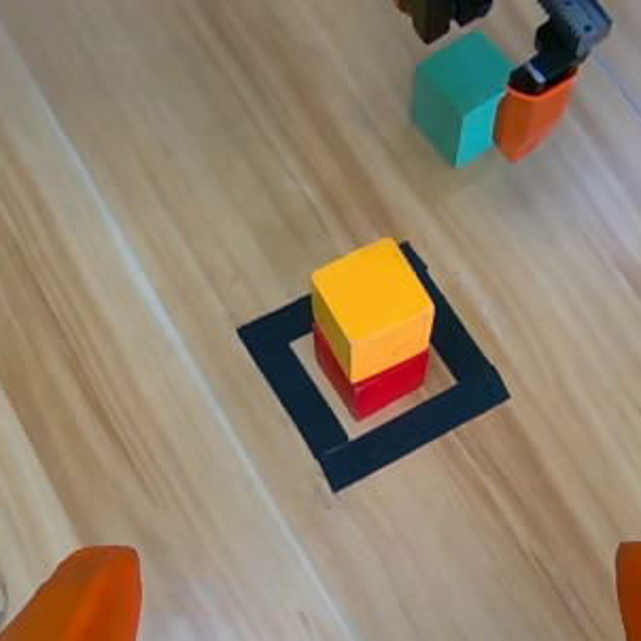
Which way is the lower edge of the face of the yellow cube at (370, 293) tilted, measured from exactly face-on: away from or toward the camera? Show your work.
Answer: Normal (right, down, forward): x=-0.09, y=-0.41, z=-0.91
Result: toward
